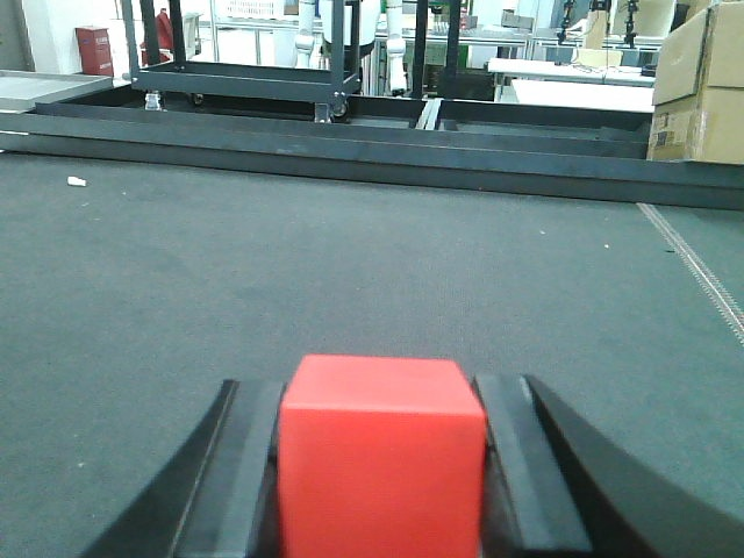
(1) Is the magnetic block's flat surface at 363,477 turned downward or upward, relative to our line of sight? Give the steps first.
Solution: Normal (right, down, forward): x=0.04, y=0.20, z=-0.98
Result: downward
